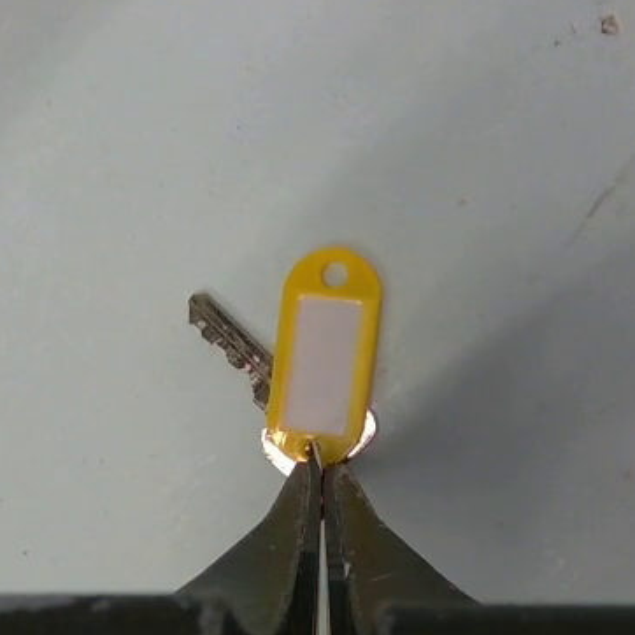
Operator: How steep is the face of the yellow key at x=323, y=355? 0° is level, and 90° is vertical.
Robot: 3 degrees.
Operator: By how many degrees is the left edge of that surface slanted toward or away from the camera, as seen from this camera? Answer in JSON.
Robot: {"direction": "away", "degrees": 10}
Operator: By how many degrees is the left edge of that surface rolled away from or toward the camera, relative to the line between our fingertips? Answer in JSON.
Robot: {"direction": "away", "degrees": 9}
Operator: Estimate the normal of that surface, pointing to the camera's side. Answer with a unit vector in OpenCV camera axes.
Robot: (-0.18, -0.15, -0.97)
